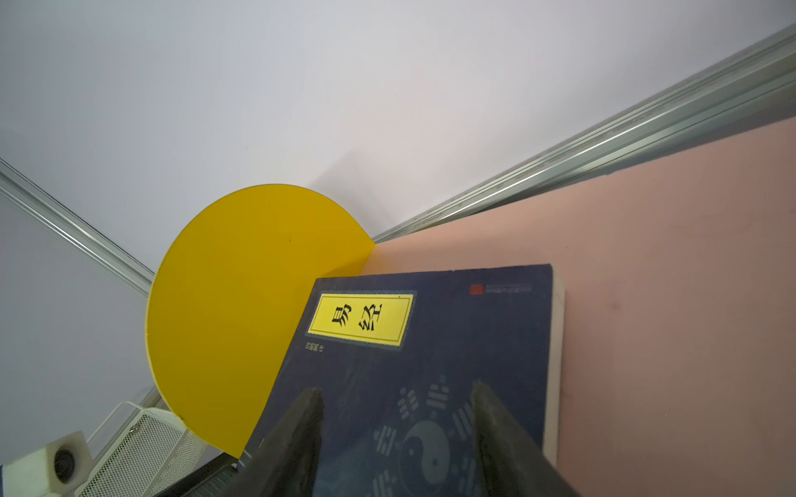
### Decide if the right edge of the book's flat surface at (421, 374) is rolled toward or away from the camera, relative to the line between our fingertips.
Toward

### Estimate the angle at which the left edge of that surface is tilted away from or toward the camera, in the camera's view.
Away by 33 degrees

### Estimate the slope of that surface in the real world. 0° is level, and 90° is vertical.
13 degrees

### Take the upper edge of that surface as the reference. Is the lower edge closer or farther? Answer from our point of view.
Closer

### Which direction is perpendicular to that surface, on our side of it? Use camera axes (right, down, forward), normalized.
(-0.59, -0.53, -0.61)

